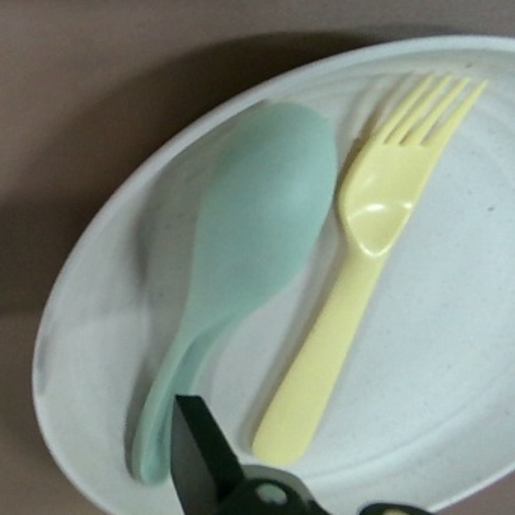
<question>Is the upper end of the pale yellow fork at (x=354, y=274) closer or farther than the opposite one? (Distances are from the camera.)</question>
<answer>closer</answer>
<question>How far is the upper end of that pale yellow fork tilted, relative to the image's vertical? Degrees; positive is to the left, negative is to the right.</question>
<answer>-22</answer>
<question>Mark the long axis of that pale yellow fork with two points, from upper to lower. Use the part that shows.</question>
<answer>(x=434, y=70) and (x=276, y=468)</answer>
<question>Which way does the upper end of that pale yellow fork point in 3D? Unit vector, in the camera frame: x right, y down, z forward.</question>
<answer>[0.25, -0.84, -0.48]</answer>
